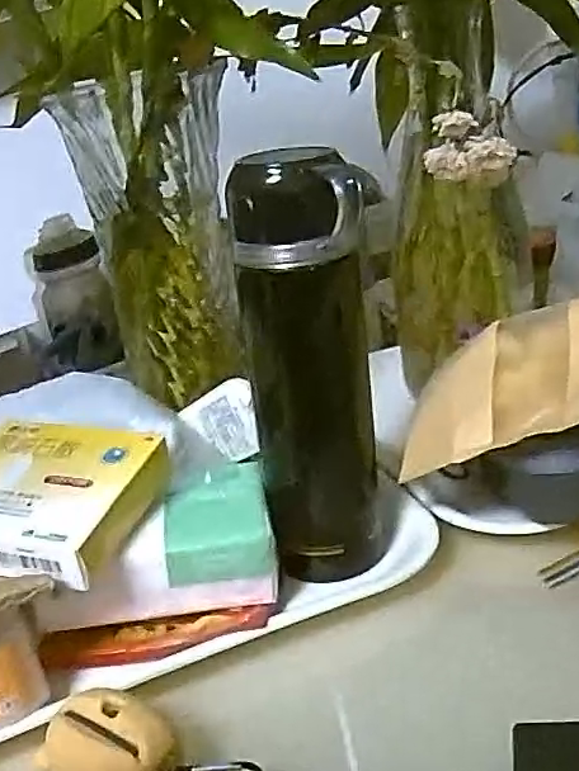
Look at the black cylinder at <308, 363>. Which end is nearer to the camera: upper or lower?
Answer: Upper.
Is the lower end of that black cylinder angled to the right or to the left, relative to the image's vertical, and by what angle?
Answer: Right by 6 degrees.
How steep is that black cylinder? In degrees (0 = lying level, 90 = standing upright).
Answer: 87 degrees.
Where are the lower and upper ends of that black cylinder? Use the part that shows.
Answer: <330, 581> and <288, 148>
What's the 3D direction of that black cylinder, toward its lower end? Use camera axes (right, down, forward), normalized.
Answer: x=0.11, y=0.92, z=0.37
